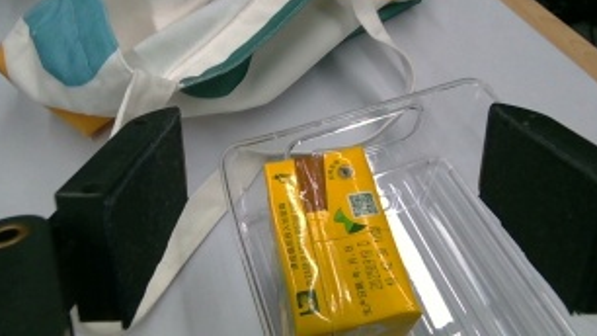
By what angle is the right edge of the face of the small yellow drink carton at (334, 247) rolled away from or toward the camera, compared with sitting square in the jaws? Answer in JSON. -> {"direction": "toward", "degrees": 1}
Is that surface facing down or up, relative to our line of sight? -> up
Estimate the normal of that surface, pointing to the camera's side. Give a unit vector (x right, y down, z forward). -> (-0.01, -0.54, -0.84)
